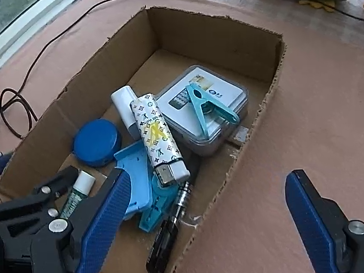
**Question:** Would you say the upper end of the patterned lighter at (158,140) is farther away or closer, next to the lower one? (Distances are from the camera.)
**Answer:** farther away

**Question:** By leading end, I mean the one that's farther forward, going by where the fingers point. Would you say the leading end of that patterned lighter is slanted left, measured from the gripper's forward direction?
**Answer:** yes

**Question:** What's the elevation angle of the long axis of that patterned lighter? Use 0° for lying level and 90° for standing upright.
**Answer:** 4 deg

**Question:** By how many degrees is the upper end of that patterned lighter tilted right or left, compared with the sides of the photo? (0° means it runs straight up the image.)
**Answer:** 23 deg left

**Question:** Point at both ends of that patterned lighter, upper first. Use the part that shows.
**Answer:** (140,96) and (177,183)

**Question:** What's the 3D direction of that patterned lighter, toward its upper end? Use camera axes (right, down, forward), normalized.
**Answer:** [-0.39, -0.80, 0.46]

